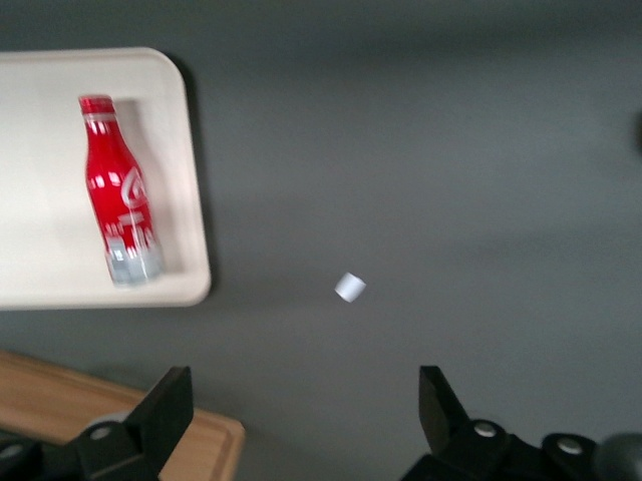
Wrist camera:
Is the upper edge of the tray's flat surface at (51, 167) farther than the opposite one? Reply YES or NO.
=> NO
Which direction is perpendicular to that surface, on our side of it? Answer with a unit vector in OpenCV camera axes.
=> x=-0.03, y=0.28, z=-0.96
